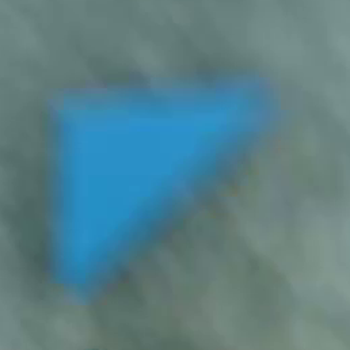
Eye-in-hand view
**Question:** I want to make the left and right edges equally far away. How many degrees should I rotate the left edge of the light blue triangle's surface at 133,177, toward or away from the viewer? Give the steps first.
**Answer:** Normal (right, down, forward): (0.27, 0.12, -0.96)
Result: Turn it 12 deg away from the viewer.

